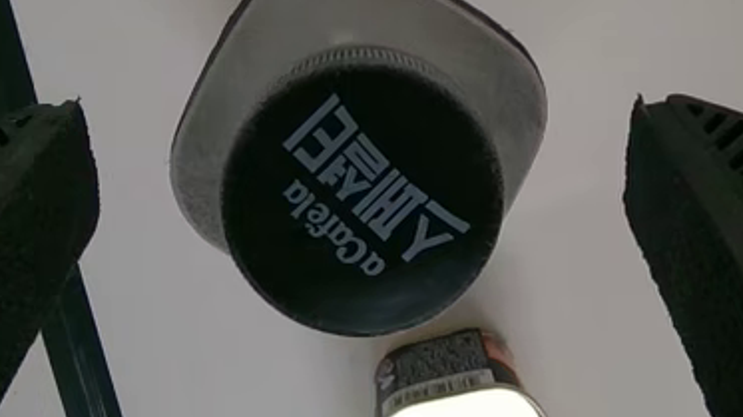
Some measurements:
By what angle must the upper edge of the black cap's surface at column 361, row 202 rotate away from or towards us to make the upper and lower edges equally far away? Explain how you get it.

Normal (right, down, forward): (0.01, 0.26, -0.96)
Result: turn it away from us by 15°

